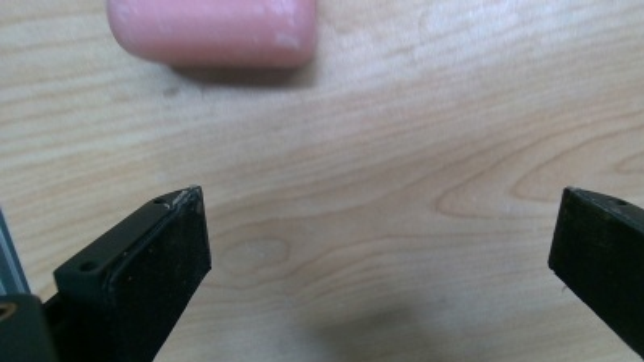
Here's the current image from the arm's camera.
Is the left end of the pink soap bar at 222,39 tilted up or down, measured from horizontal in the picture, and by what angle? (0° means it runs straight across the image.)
0°
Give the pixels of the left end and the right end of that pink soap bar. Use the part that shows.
113,38 and 316,39
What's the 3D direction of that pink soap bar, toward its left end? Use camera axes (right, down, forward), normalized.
x=-1.00, y=0.01, z=0.01
